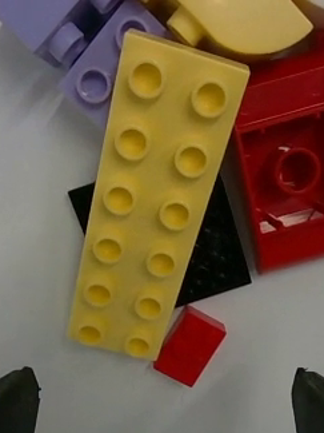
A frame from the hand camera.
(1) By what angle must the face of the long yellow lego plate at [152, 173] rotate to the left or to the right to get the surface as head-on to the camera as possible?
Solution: Turn it to the right by 5°.
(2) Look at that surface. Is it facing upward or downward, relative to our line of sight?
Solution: Downward.
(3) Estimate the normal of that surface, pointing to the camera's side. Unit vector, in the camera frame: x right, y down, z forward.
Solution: [-0.07, 0.37, -0.92]
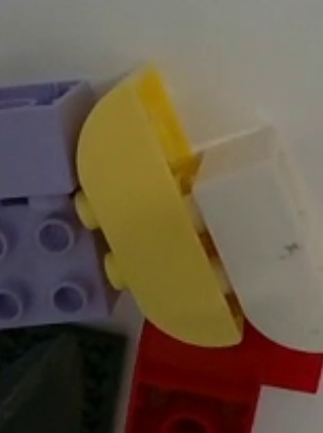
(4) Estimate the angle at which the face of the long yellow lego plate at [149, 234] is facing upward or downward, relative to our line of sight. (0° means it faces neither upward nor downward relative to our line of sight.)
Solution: Downward by 21°.
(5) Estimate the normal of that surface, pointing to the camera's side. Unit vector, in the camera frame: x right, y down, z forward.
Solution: [-0.16, 0.33, -0.93]
